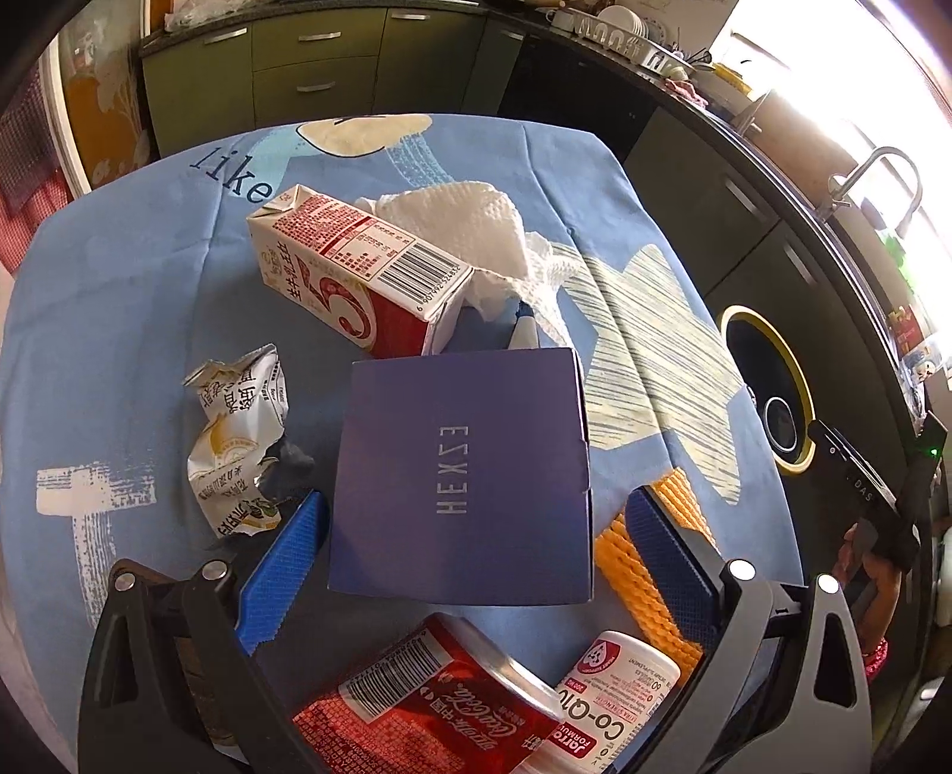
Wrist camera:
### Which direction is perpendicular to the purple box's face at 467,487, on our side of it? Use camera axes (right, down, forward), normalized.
(-0.14, -0.43, -0.89)

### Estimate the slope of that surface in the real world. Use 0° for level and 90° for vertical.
22°

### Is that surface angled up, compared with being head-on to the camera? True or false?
true

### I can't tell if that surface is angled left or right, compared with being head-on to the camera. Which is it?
left

